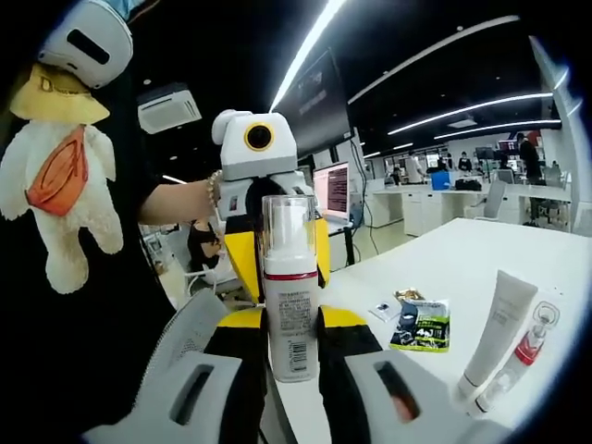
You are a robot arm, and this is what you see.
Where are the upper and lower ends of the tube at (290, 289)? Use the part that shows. (286, 195) and (295, 381)
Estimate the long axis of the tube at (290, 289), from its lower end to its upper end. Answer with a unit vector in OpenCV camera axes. x=-0.04, y=-1.00, z=0.07
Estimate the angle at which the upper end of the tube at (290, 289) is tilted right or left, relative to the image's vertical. left by 3 deg
